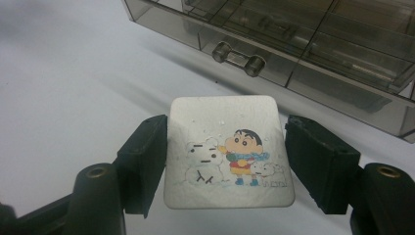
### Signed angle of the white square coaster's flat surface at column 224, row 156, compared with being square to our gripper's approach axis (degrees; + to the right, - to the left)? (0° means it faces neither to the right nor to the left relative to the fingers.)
-2

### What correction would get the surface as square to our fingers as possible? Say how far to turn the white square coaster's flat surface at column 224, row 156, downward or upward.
turn it downward by 45°

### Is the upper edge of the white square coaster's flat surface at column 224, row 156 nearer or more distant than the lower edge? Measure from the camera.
more distant

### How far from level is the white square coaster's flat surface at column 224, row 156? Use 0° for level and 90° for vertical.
4°

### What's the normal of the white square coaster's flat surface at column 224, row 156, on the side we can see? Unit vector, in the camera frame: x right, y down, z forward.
x=-0.02, y=-0.45, z=-0.89

